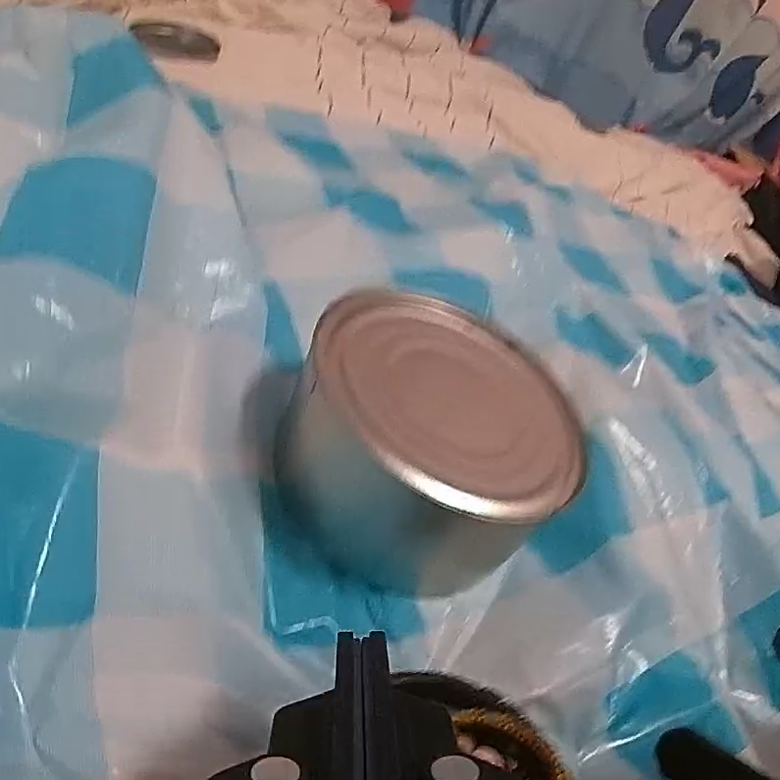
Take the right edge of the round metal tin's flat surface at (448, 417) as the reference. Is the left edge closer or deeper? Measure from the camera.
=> closer
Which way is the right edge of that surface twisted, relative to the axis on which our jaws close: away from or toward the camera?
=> away
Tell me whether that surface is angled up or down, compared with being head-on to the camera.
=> up
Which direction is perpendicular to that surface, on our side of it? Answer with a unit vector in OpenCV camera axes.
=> x=0.43, y=-0.66, z=-0.62
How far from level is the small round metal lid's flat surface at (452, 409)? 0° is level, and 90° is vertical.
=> 3 degrees
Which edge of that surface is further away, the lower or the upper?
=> upper
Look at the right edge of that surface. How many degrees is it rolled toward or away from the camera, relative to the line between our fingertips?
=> 21 degrees away
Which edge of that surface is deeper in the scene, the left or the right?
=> right
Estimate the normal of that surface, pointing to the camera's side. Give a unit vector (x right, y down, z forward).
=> x=0.42, y=-0.66, z=-0.62
